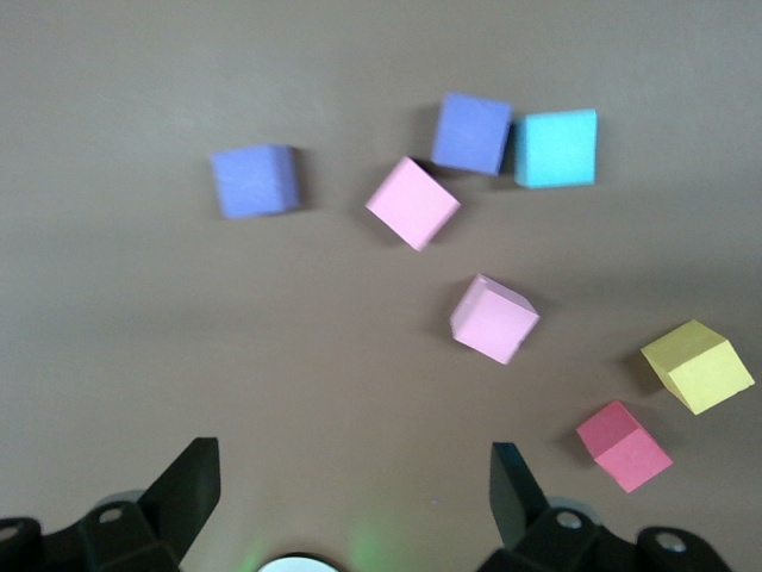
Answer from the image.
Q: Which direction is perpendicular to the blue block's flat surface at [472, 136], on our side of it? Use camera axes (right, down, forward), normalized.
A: [-0.05, 0.25, -0.97]
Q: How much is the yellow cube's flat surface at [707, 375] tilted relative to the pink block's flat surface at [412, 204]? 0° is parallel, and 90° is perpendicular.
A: 0 deg
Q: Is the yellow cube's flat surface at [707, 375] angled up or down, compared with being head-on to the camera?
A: down
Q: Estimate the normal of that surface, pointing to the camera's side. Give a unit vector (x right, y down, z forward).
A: [-0.07, 0.28, -0.96]
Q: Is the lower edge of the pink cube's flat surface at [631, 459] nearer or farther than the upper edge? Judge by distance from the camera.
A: farther
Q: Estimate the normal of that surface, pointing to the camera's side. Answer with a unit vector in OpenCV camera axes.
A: [-0.07, 0.27, -0.96]
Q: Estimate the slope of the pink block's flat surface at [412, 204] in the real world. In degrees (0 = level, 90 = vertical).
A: 0 deg
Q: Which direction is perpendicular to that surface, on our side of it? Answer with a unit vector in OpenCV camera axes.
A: [-0.07, 0.28, -0.96]
